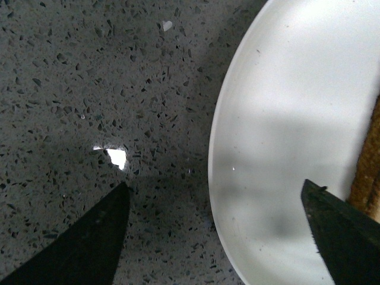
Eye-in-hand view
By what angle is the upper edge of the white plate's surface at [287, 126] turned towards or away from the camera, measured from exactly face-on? towards by 5°
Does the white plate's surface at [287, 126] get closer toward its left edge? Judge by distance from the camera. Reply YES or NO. YES
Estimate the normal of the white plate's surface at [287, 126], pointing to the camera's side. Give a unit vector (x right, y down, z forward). (0.18, 0.13, -0.98)
